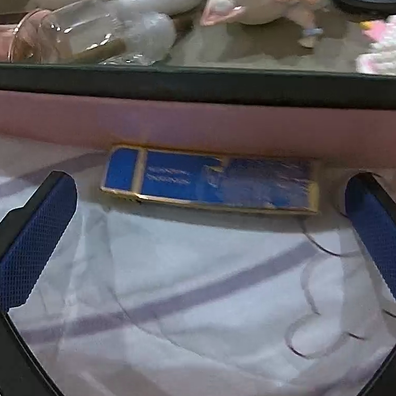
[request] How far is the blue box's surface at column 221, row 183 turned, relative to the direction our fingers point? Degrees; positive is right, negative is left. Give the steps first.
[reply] Normal (right, down, forward): [-0.14, -0.16, -0.98]
Fingers: [0.03, -0.57, 0.82]
Result: -9
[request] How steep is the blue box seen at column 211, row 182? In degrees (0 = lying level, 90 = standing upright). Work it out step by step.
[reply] Ends: right column 319, row 190; left column 103, row 167
Axis, left to right (right, down, forward): [0.98, 0.12, -0.16]
Up: [-0.14, -0.21, -0.97]
Result: 0 degrees
